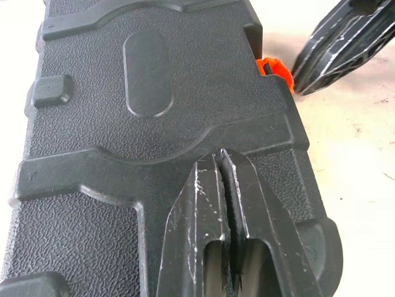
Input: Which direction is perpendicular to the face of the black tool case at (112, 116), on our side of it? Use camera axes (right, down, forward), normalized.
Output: (-0.07, -0.47, -0.88)
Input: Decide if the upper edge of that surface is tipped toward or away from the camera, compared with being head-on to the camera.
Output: away
